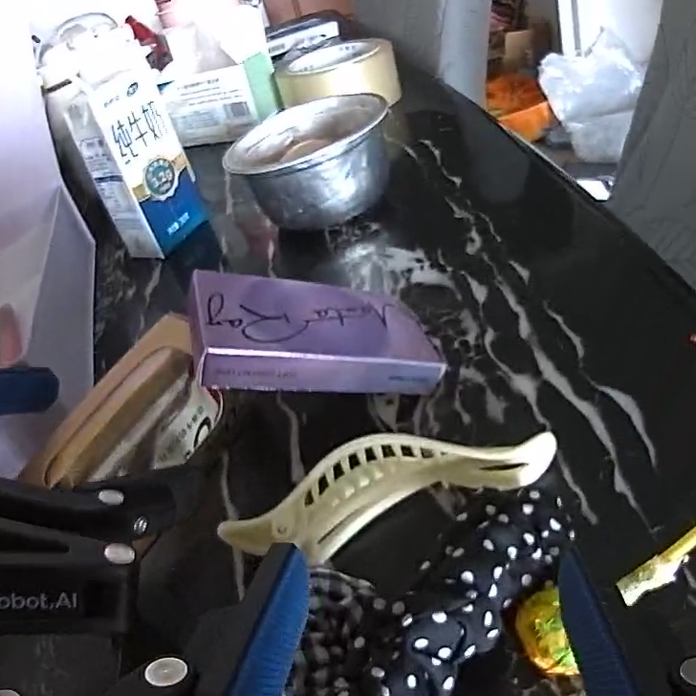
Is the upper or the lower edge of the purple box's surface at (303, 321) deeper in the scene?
the upper edge

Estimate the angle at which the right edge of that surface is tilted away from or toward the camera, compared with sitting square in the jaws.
22 degrees away from the camera

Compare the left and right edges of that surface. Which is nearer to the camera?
the left edge

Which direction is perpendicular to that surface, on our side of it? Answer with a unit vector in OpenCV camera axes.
[0.31, -0.79, -0.53]

